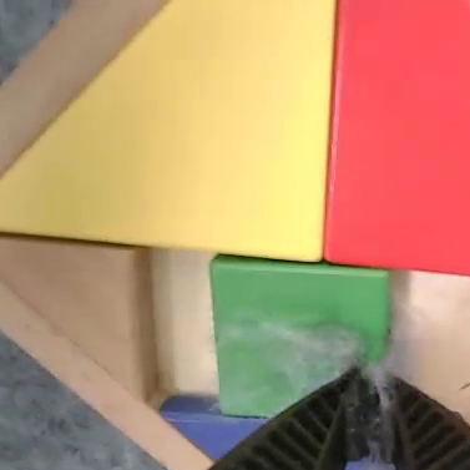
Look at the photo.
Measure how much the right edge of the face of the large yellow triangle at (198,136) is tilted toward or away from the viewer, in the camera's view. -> toward the viewer by 19 deg
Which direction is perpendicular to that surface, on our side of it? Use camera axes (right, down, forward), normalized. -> [-0.28, 0.21, -0.94]
